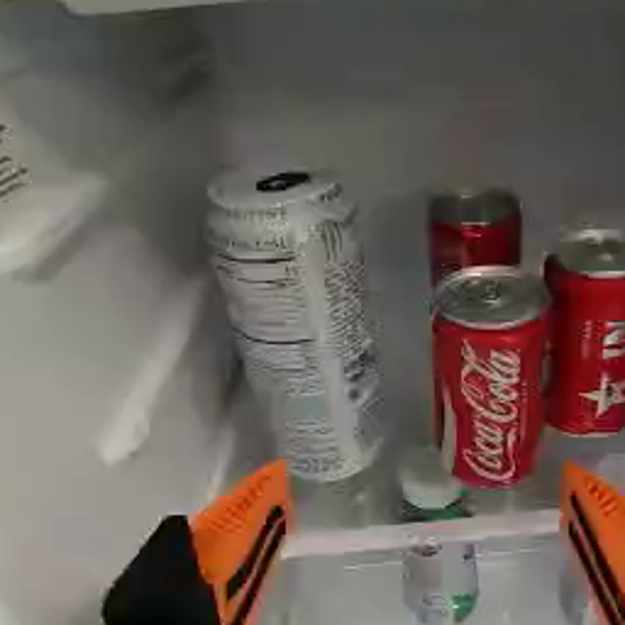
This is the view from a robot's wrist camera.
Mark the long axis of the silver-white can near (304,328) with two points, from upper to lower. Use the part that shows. (263,166) and (343,479)
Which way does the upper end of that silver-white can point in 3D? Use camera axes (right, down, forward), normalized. x=-0.20, y=-0.87, z=-0.45
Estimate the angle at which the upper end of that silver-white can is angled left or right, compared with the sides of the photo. Left by 14 deg.
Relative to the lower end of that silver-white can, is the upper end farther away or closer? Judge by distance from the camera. Closer.
